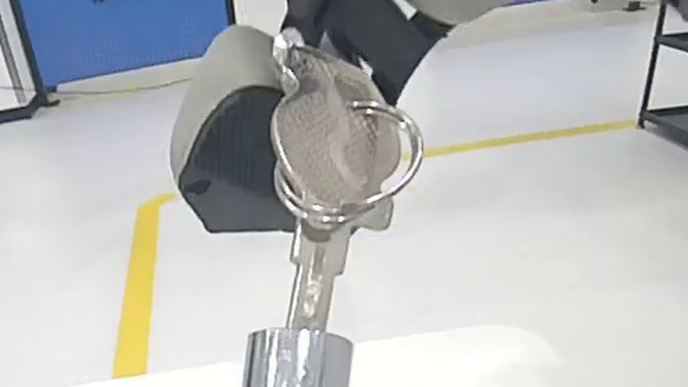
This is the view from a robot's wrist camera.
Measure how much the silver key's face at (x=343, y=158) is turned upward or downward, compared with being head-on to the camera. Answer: Upward by 27 degrees
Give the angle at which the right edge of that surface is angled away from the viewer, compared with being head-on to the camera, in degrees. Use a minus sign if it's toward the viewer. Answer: 13
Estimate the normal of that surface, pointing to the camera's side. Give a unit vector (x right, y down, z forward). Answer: [0.21, -0.40, -0.89]
